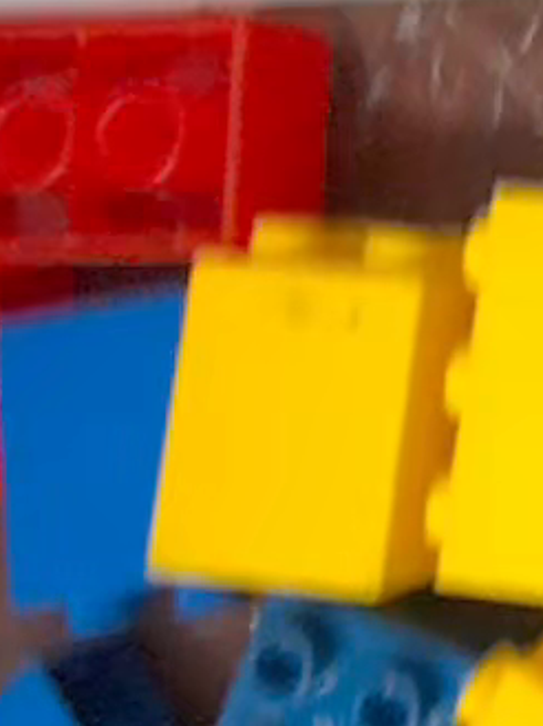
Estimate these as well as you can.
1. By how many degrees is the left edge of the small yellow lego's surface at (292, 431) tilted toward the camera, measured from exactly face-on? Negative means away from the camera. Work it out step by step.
Normal (right, down, forward): (-0.59, 0.06, -0.80)
Result: -36
